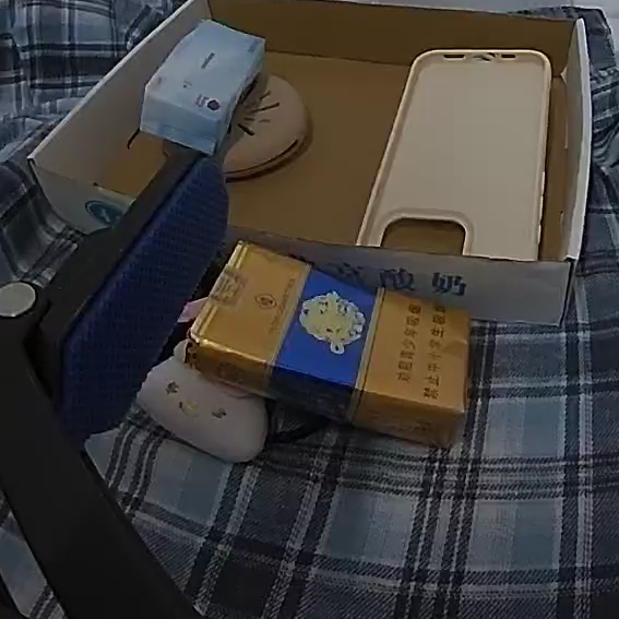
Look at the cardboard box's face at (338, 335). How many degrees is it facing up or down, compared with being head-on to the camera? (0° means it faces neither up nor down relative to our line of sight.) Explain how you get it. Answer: Normal (right, down, forward): [0.15, -0.67, -0.73]
Result: 41° up.
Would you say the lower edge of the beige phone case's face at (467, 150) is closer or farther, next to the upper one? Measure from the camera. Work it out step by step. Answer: Normal (right, down, forward): [-0.24, -0.47, -0.85]
Result: Closer.
